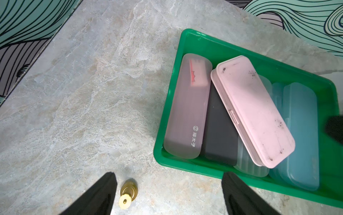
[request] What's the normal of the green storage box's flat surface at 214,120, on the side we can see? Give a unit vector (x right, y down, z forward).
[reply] [0.10, -0.29, -0.95]
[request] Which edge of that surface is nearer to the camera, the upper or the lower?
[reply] lower
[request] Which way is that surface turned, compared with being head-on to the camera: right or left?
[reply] right
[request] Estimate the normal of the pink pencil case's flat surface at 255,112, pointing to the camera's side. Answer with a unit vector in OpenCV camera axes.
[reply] [0.18, -0.29, -0.94]
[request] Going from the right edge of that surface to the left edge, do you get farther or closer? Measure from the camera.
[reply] closer
